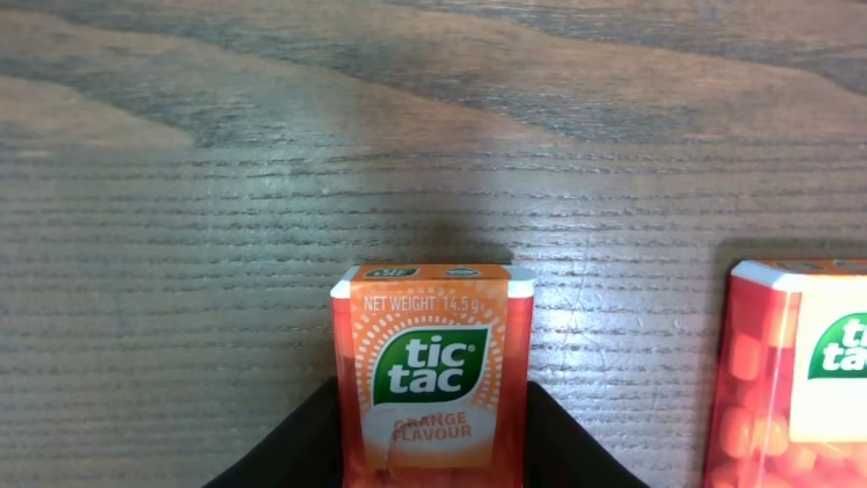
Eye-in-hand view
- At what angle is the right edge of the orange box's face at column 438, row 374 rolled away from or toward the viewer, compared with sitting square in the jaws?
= away by 4 degrees
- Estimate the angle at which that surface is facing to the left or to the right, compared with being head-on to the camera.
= right by 3 degrees
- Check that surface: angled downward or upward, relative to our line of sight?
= down
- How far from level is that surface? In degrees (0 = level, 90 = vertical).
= 2 degrees
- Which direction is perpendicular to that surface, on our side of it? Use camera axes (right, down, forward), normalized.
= x=0.03, y=0.13, z=-0.99
